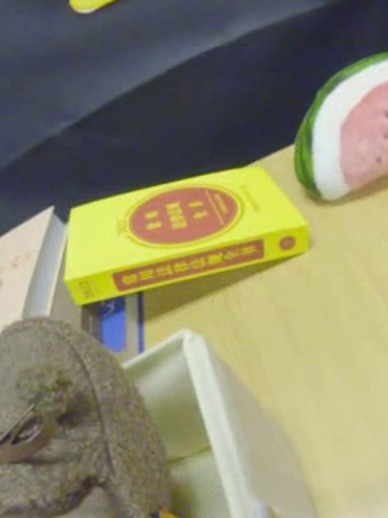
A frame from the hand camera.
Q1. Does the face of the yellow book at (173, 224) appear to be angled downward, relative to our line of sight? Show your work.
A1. Normal (right, down, forward): x=-0.15, y=-0.76, z=-0.63
Result: No.

